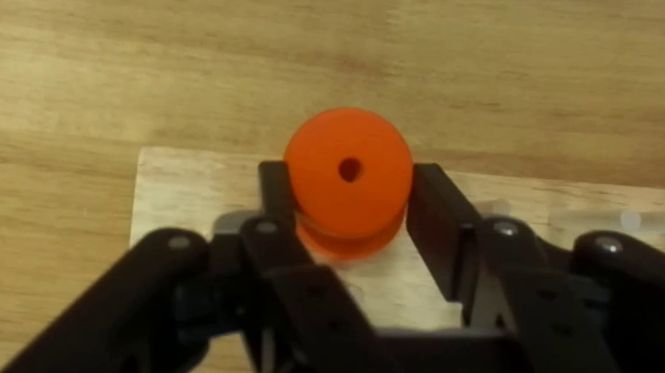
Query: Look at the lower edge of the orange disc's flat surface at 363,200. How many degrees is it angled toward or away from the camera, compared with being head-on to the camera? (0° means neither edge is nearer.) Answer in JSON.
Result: {"direction": "toward", "degrees": 3}
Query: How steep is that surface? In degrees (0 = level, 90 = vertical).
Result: 11°.
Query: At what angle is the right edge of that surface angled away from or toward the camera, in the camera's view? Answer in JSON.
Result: {"direction": "away", "degrees": 5}
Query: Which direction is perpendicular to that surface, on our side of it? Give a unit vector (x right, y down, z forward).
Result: x=0.03, y=-0.07, z=-1.00
